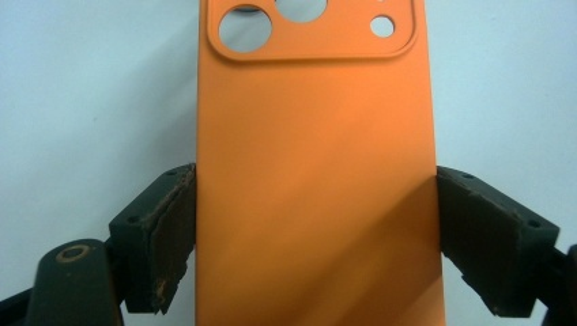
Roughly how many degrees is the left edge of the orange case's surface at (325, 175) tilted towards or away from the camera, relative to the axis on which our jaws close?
Towards the camera by 1 degree.
